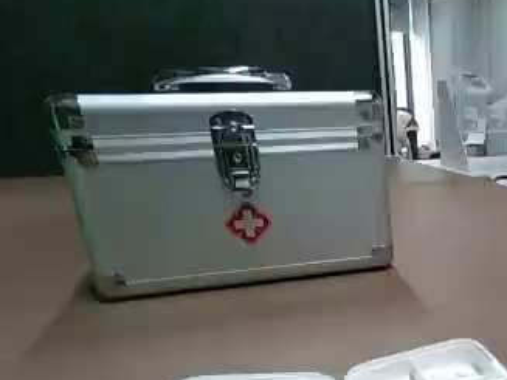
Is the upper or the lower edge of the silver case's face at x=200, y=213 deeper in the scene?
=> The lower edge
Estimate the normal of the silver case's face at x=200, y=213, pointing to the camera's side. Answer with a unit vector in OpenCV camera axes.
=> (0.03, 0.12, -0.99)
